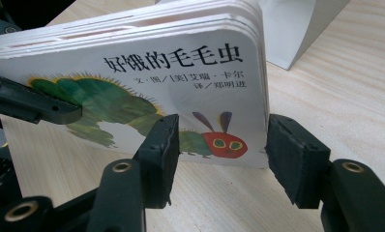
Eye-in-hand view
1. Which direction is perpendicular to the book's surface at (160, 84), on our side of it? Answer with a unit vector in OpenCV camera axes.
[-0.23, 0.81, -0.54]
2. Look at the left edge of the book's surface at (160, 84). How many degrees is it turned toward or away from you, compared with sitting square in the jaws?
12 deg away
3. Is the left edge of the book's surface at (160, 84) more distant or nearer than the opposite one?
More distant
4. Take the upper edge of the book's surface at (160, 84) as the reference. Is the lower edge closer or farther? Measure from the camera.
Farther
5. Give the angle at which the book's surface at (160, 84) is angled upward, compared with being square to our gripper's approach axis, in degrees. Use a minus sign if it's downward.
-38
